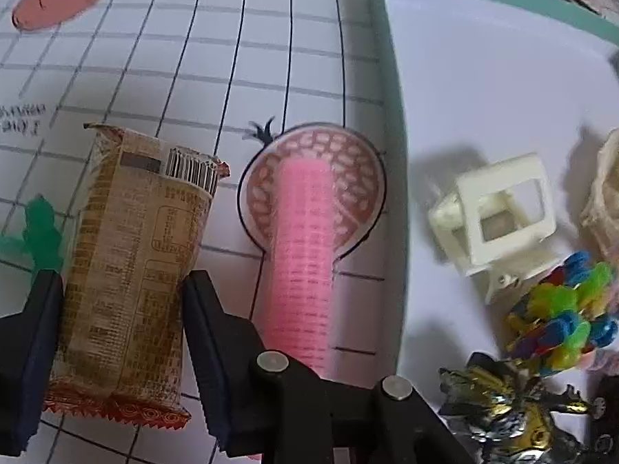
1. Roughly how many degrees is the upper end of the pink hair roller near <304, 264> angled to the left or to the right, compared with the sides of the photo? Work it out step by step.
Ends: upper <304, 156>; lower <295, 372>
Result: Right by 2 degrees.
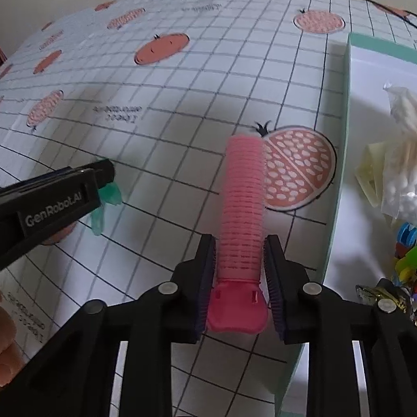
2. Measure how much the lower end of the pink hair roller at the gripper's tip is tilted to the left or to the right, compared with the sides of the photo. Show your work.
Ends: lower <236, 333>; upper <245, 135>
Result: Left by 3 degrees.
